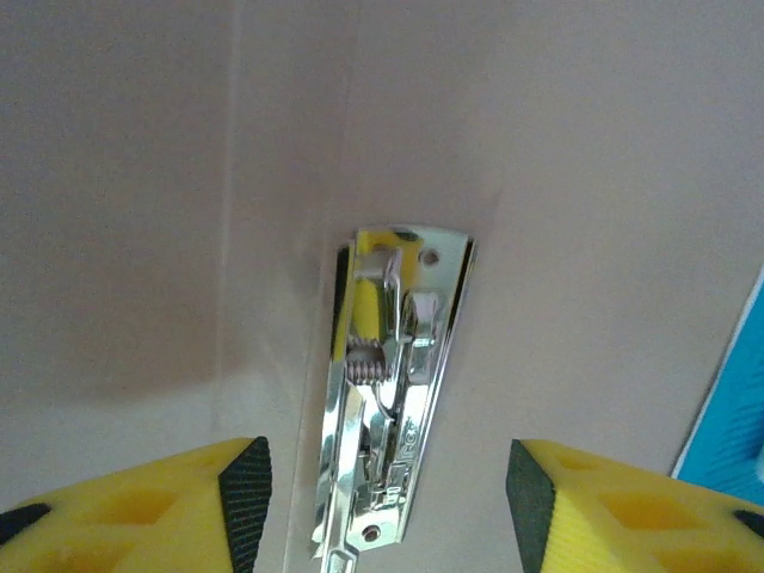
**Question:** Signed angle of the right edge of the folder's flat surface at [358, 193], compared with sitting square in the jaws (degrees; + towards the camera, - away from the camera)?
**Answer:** -23

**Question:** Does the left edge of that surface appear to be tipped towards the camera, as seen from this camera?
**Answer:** yep

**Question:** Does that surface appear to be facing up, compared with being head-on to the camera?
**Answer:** nope

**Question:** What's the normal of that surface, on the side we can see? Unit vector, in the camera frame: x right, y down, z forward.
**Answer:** x=0.38, y=0.40, z=-0.83

